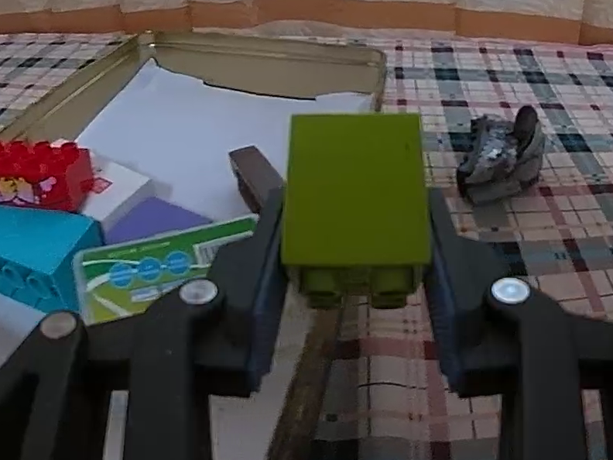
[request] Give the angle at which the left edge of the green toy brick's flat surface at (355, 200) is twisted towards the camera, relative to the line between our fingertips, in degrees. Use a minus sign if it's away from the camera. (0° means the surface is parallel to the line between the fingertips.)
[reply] -3
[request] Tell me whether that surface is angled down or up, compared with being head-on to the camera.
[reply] Up.
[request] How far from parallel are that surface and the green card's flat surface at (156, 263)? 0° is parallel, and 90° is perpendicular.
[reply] 18 degrees.
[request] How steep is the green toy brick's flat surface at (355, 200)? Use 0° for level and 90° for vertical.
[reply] 27 degrees.
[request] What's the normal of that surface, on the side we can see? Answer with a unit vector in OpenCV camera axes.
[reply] (-0.12, -0.33, -0.94)
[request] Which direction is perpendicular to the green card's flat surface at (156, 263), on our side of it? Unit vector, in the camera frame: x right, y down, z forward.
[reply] (0.08, -0.54, -0.84)
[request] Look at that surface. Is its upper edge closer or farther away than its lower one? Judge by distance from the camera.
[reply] Farther away.
